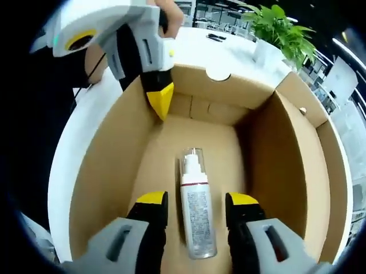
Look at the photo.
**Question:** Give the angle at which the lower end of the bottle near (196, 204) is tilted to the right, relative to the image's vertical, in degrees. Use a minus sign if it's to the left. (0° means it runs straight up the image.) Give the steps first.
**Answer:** Ends: lower (203, 258); upper (190, 148)
Result: 6

